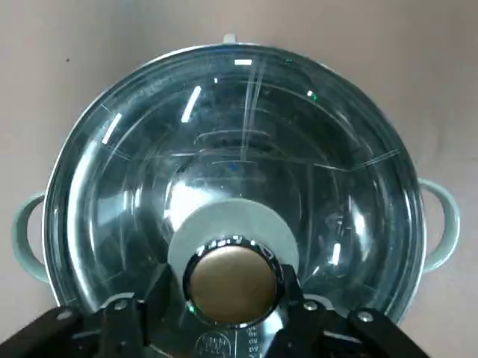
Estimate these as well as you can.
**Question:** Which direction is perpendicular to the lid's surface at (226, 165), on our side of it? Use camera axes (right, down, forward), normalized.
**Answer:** x=-0.03, y=0.05, z=-1.00

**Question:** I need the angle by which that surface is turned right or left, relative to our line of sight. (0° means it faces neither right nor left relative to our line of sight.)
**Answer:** left by 4°

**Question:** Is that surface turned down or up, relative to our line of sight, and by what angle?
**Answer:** 0°

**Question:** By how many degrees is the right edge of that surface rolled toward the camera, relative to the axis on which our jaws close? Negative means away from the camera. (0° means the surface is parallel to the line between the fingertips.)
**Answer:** 1

